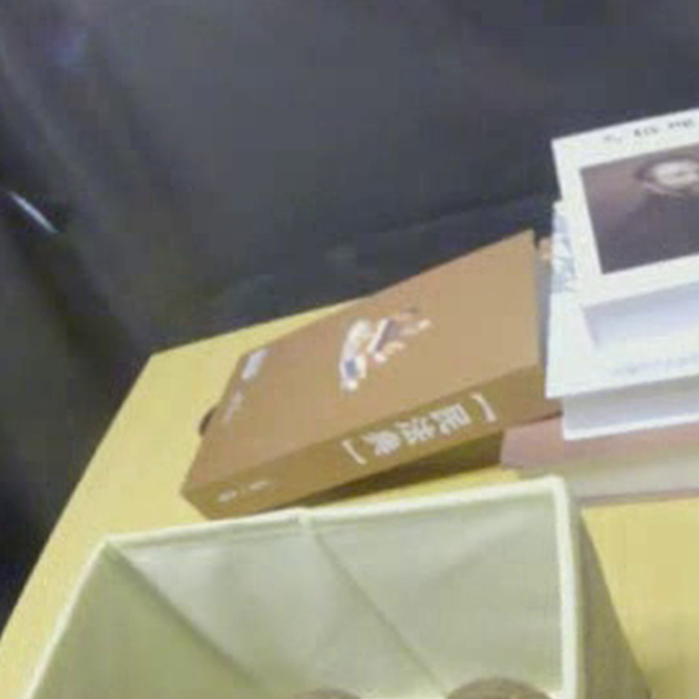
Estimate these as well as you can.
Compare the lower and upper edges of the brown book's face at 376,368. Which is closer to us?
Lower
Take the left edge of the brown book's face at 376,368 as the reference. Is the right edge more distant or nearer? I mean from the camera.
Nearer
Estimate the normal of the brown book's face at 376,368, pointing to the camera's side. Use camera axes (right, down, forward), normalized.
(-0.56, -0.71, -0.43)
